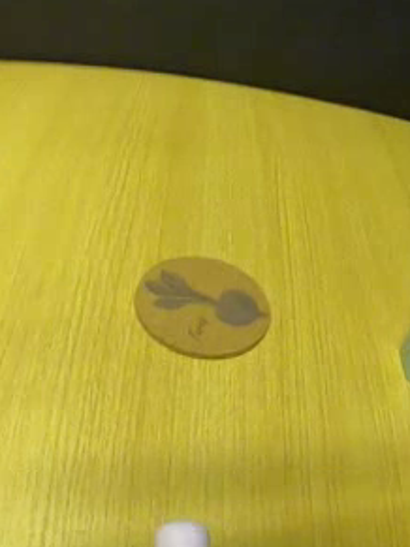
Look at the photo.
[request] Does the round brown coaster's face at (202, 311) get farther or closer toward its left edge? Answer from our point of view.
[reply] closer
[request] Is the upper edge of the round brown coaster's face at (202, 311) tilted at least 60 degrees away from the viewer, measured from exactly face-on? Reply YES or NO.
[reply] NO
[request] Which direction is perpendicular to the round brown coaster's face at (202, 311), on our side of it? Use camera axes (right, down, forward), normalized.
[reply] (0.15, -0.73, -0.67)
